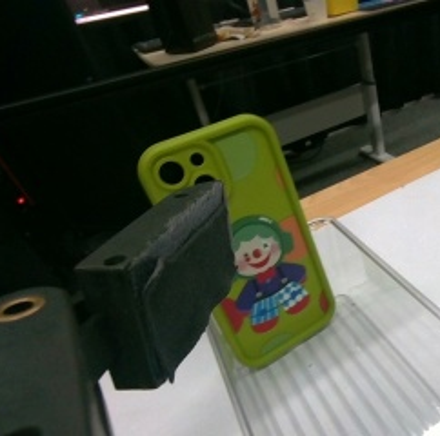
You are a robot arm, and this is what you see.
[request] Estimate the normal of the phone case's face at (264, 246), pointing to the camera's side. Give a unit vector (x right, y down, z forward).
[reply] [0.24, 0.21, -0.95]
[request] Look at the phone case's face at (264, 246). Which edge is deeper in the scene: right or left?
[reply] The right edge.
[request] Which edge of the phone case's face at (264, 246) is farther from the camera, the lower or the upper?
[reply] The lower edge.
